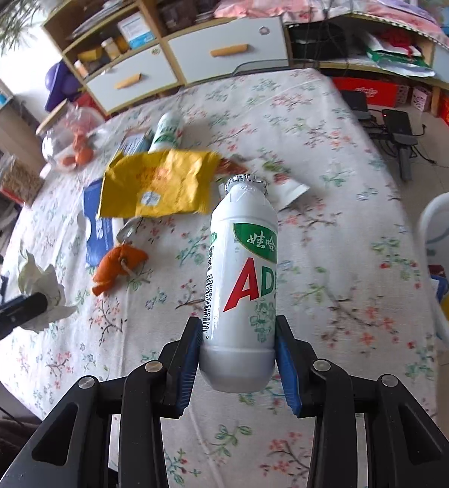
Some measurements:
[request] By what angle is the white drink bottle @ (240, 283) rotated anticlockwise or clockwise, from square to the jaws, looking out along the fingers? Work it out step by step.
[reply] Ends: upper (248, 174); lower (232, 392)
Axis, lower to upper (right, down, forward): x=0.09, y=-0.92, z=0.38
Fingers: x=0.05, y=-0.17, z=0.98
Result: 5° clockwise
